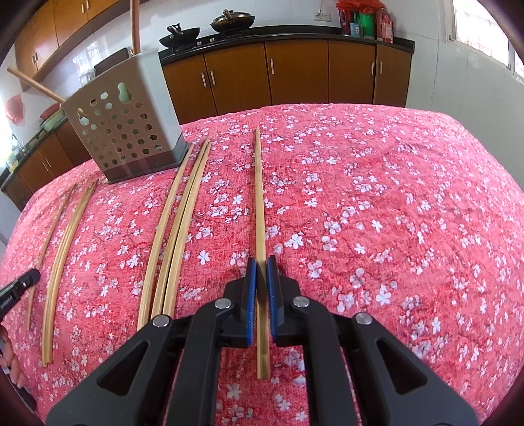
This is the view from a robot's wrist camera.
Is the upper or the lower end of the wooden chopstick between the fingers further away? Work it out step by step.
Ends: upper [257, 126]; lower [264, 379]
Axis, lower to upper (right, down, forward): (-0.03, -0.76, 0.65)
Result: upper
